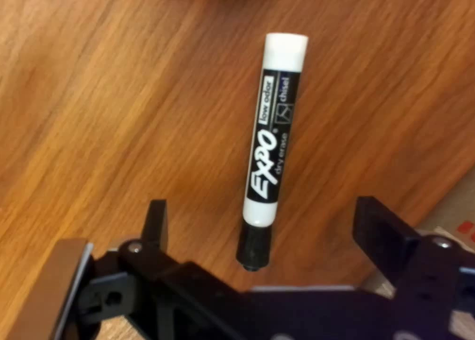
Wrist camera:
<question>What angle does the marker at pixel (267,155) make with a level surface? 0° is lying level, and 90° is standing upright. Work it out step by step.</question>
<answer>Ends: upper (284,33); lower (252,271)
Axis, lower to upper (right, down, forward): (0.10, -0.95, -0.29)
Up: (0.07, 0.31, -0.95)
Result: 1 degree</answer>
